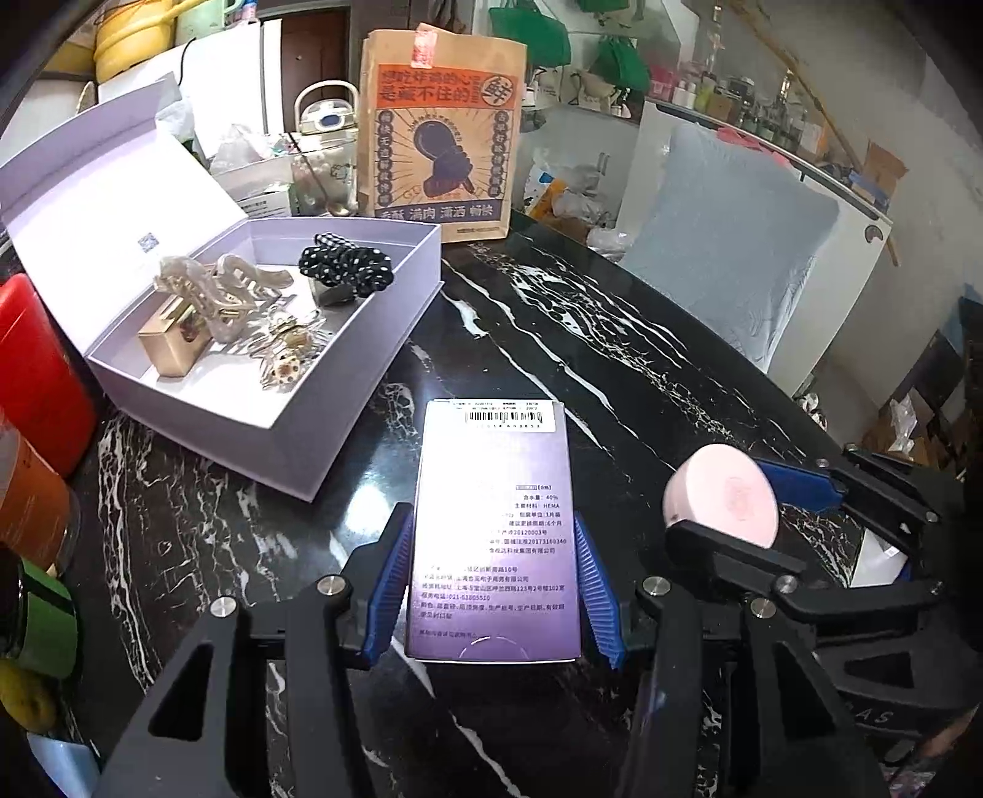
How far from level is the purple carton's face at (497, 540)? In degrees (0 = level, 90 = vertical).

7°.

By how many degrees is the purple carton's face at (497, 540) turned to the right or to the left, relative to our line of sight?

3° right.

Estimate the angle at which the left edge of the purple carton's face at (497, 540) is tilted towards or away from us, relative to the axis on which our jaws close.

1° towards.

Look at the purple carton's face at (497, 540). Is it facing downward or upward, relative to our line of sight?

Up.

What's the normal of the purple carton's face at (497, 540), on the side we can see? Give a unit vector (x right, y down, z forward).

[0.03, -0.58, -0.81]

